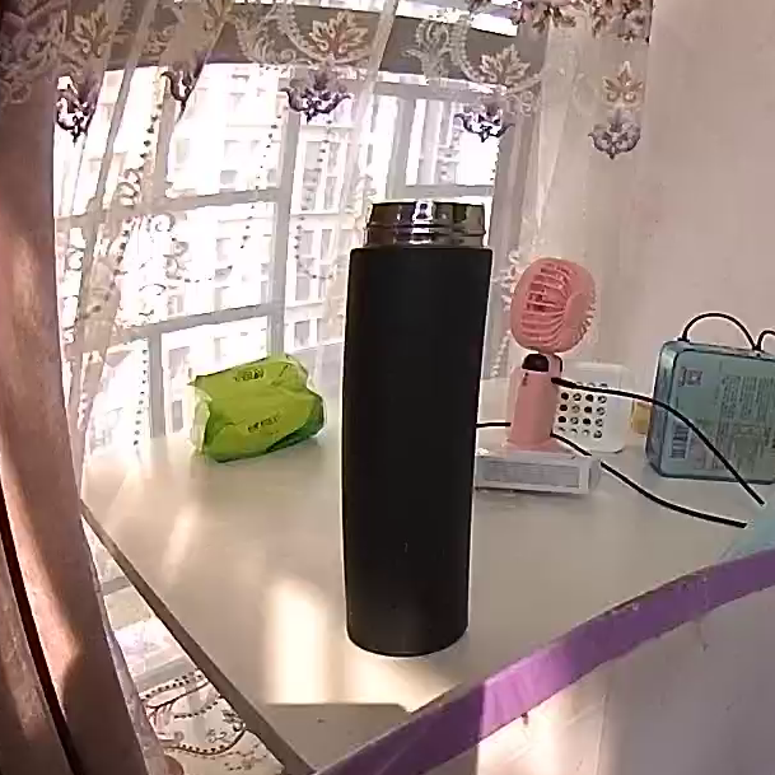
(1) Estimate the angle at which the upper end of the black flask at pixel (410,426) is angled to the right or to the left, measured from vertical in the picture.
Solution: right by 3 degrees
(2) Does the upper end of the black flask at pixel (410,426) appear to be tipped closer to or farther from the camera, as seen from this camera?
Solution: closer
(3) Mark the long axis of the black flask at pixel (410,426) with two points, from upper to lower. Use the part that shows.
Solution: (430,200) and (408,656)
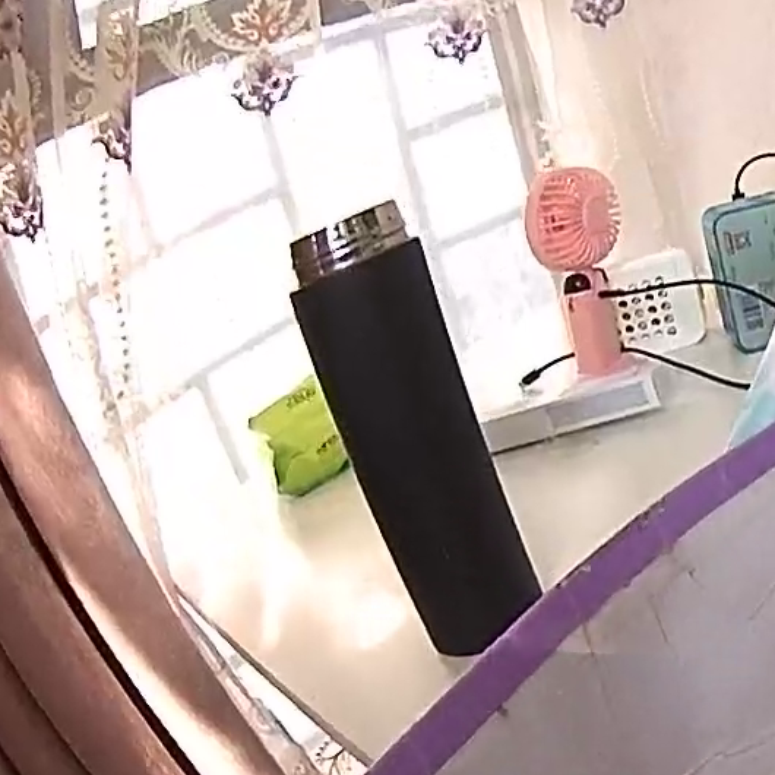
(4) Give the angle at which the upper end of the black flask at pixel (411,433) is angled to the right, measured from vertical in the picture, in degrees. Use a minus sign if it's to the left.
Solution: -20
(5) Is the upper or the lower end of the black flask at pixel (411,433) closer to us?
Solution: upper
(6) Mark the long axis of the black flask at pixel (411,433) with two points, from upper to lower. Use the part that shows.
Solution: (343,218) and (496,644)
